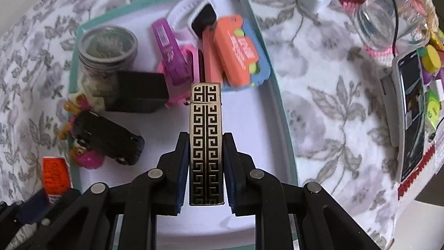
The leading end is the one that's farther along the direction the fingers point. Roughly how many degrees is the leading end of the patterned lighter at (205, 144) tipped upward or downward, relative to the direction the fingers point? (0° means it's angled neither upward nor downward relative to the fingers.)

up by 45°

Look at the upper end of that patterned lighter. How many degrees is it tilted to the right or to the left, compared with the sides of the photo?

0°

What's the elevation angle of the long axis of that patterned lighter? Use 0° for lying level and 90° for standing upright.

13°

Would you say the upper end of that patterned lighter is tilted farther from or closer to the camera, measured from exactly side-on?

farther

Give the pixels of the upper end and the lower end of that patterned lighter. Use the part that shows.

(205, 83) and (205, 205)

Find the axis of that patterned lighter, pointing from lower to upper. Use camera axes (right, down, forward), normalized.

[-0.04, -0.95, 0.32]

